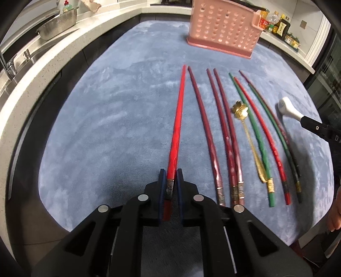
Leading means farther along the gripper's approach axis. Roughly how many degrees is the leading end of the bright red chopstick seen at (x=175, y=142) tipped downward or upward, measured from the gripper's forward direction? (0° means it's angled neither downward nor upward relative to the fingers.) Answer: upward by 47°
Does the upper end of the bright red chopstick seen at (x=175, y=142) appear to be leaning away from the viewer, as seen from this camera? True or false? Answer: true
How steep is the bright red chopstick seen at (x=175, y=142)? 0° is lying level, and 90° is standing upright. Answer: 2°
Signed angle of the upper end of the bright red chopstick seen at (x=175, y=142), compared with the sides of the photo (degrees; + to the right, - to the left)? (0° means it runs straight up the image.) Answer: 7
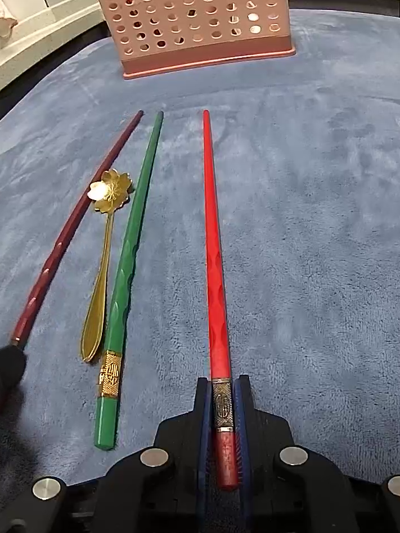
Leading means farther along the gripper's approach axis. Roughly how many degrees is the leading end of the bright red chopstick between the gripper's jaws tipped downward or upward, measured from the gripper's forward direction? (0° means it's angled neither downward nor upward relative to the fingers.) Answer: upward by 42°
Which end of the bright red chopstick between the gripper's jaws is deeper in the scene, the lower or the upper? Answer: the upper end
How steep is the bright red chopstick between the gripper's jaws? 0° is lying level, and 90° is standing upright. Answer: 1°
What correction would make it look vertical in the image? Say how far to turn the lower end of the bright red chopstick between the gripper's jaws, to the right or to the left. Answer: turn it to the left by 3°
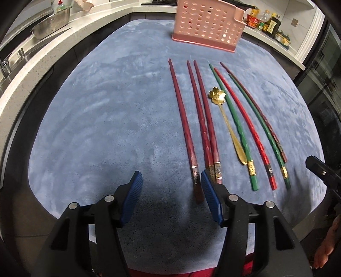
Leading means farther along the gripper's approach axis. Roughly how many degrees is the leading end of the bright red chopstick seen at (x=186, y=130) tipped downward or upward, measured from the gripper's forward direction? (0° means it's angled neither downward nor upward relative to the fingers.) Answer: upward by 51°
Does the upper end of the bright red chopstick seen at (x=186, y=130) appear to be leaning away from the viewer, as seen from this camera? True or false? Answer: true
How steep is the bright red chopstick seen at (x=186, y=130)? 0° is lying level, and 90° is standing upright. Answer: 1°
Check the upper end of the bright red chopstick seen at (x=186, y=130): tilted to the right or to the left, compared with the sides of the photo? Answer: to the left
